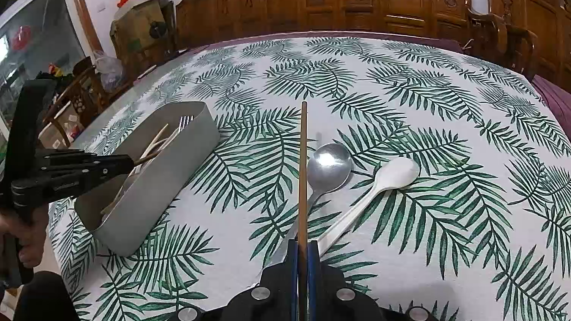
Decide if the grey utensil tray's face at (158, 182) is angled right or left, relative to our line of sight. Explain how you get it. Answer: Normal (right, down, forward): (0.87, 0.17, -0.47)
Result: Right.
